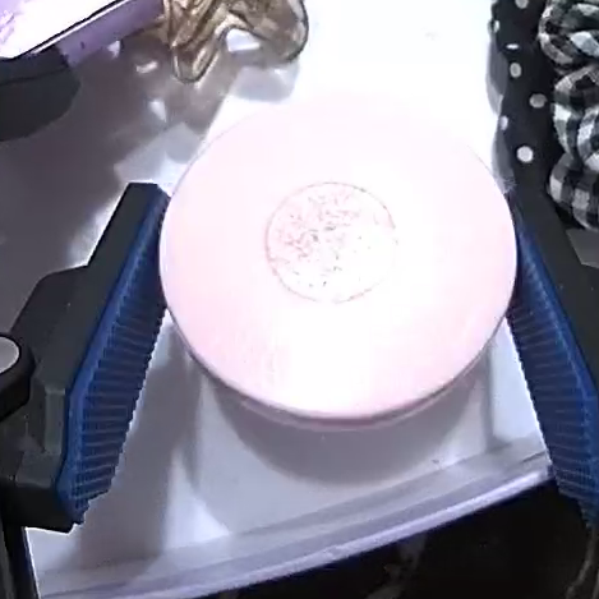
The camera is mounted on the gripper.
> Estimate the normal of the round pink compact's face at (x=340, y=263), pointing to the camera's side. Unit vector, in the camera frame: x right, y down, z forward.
x=-0.07, y=-0.29, z=-0.95
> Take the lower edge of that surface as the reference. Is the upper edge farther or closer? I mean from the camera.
farther
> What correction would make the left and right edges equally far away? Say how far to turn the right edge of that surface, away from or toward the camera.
turn it away from the camera by 1°
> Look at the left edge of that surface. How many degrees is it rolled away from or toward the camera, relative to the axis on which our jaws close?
away by 2°
